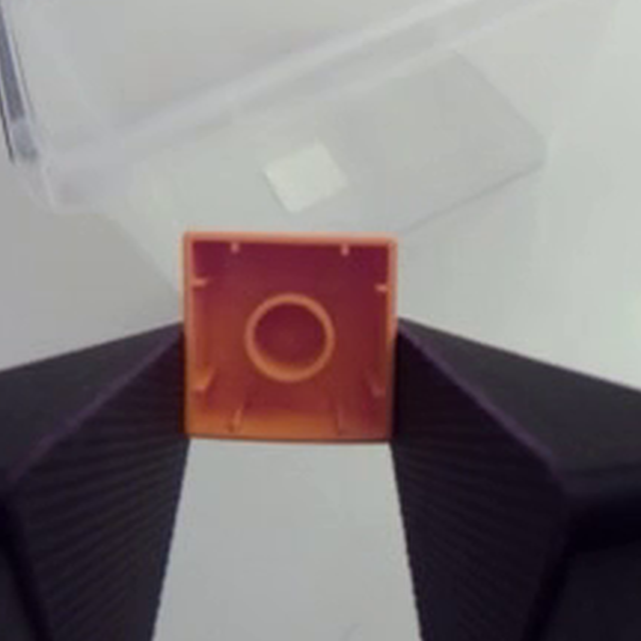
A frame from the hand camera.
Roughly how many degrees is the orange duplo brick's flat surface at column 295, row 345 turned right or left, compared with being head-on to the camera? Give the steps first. Normal (right, down, forward): x=0.04, y=0.11, z=-0.99
Result: 0°
